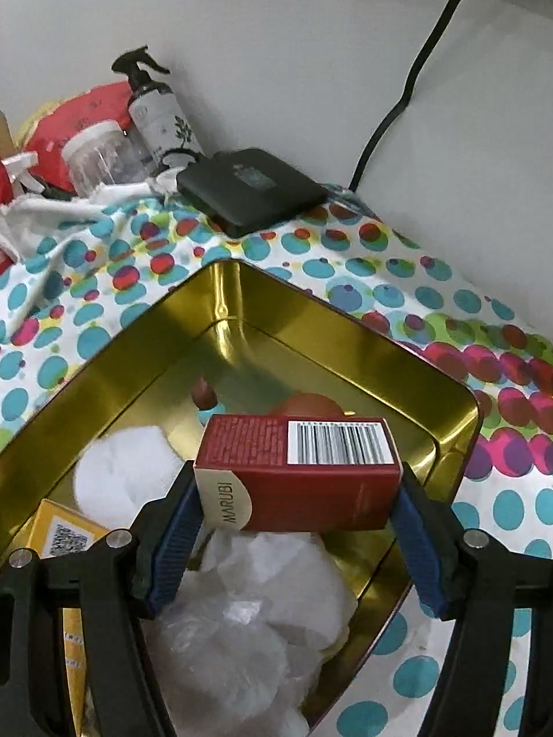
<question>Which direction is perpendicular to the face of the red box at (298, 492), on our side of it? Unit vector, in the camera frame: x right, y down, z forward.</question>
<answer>[0.00, 0.41, -0.91]</answer>
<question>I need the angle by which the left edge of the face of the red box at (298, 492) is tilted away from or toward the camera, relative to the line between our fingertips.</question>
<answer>toward by 3°</answer>
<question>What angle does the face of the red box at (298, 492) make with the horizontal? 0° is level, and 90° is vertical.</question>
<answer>58°</answer>
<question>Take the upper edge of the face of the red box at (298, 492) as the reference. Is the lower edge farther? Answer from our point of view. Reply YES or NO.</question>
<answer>YES</answer>
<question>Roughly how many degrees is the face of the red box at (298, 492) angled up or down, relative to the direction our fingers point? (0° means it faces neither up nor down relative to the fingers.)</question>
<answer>down by 11°</answer>
